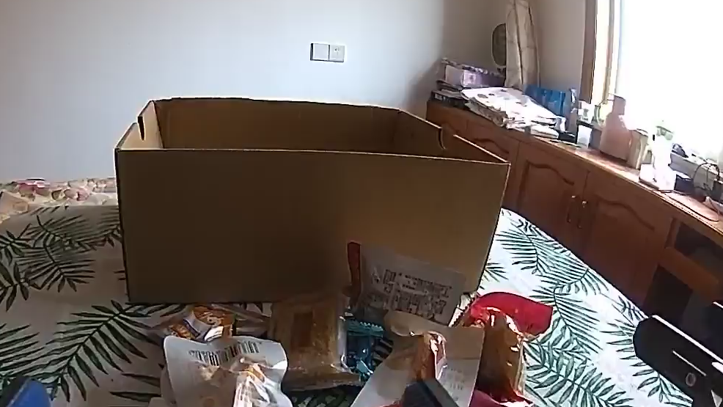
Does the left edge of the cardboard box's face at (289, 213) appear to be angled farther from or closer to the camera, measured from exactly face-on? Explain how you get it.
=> Normal (right, down, forward): [0.32, 0.41, -0.86]
Result: Closer.
